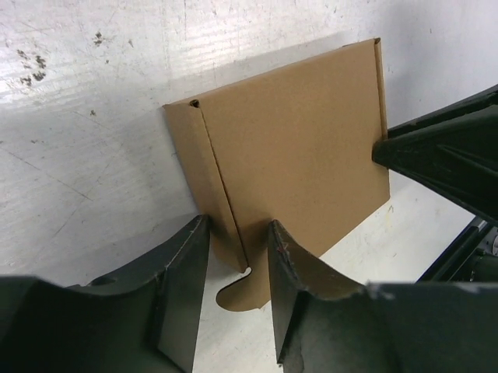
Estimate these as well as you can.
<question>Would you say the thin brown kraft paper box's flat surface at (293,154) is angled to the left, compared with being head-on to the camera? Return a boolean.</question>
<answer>false</answer>
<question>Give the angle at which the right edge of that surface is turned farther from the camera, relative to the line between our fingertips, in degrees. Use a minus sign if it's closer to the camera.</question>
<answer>37</answer>
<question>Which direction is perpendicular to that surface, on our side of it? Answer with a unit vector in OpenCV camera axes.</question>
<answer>x=0.60, y=0.16, z=-0.78</answer>
